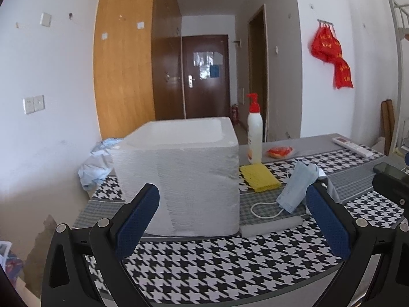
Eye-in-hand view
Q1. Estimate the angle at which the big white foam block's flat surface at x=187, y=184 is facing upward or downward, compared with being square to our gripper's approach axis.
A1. downward by 1°

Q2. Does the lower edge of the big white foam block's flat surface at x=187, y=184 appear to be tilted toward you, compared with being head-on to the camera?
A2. nope

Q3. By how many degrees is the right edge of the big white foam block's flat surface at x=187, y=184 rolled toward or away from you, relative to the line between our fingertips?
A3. away from me by 5°

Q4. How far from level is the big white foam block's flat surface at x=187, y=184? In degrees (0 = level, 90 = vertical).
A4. 89°

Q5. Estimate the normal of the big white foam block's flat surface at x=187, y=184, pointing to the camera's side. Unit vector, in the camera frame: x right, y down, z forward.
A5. (-0.05, 0.39, -0.92)

